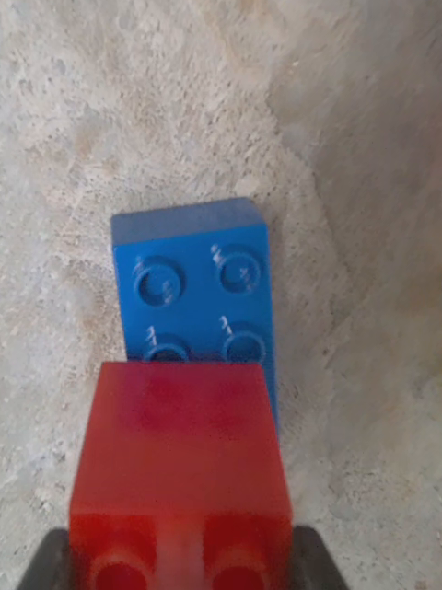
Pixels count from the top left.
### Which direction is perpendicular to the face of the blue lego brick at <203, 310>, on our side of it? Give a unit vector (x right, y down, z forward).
x=0.09, y=0.33, z=-0.94

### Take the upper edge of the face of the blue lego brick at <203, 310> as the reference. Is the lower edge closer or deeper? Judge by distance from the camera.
deeper

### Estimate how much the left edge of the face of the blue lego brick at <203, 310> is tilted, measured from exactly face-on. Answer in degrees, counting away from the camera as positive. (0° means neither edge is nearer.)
-4

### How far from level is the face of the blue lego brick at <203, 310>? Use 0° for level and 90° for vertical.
8°

